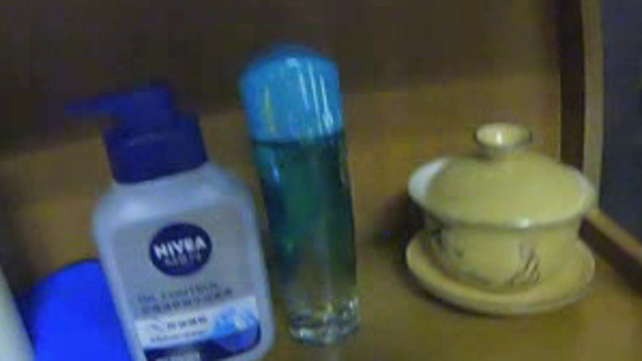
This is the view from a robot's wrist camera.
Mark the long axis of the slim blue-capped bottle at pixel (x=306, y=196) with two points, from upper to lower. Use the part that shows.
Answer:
(x=280, y=47) and (x=324, y=347)
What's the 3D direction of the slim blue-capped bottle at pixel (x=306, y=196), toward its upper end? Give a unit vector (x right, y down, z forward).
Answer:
(-0.10, -0.90, -0.42)
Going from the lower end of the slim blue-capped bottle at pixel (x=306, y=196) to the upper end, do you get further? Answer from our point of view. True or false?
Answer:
False
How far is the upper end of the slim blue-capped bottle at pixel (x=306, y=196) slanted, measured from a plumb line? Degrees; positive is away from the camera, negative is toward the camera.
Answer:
-1
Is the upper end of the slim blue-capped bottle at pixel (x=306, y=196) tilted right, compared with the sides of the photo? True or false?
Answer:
False
